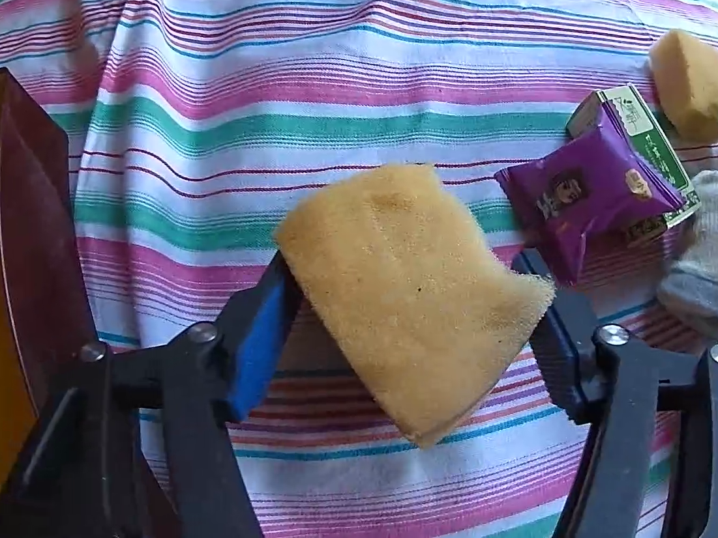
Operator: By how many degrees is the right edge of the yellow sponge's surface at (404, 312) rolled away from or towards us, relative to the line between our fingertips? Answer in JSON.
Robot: {"direction": "towards", "degrees": 3}
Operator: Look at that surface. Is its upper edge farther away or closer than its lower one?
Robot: Farther away.
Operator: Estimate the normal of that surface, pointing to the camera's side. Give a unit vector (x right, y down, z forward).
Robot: [-0.15, -0.30, -0.94]
